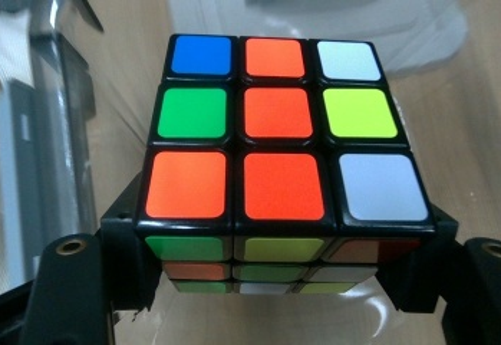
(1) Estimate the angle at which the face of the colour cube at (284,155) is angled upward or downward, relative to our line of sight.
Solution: 32° upward
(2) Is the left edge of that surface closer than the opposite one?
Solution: yes
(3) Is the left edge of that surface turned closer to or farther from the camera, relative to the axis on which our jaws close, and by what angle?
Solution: 0°
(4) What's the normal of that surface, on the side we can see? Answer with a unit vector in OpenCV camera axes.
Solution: x=0.07, y=-0.49, z=-0.87
